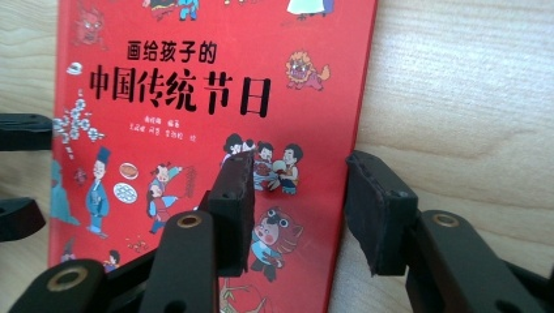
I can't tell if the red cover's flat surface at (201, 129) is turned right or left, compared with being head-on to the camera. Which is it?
Left.
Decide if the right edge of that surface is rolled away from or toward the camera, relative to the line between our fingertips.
Toward.
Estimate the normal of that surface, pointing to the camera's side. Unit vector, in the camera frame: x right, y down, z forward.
[-0.36, 0.05, -0.93]
